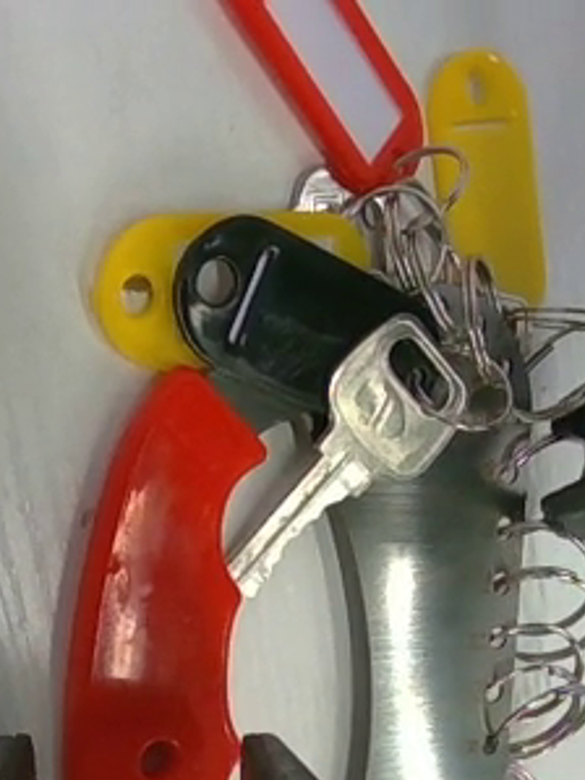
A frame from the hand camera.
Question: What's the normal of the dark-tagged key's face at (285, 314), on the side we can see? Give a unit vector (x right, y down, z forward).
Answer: (0.49, 0.07, -0.87)

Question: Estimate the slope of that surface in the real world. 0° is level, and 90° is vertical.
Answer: 10°

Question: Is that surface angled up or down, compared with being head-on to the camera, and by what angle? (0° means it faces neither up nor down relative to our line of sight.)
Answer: 1° down

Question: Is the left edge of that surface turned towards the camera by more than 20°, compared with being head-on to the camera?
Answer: yes

